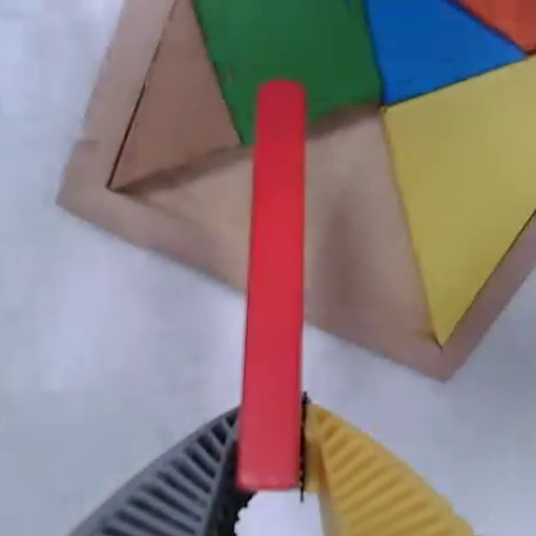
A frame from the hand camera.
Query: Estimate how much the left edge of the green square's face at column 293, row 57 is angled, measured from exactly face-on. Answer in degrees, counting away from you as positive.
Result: -3
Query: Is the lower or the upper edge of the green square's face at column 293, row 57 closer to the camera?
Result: Upper.
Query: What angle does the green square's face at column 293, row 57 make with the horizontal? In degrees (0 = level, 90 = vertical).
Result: 5°.
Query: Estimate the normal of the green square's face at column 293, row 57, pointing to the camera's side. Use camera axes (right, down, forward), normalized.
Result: x=0.02, y=0.48, z=-0.88
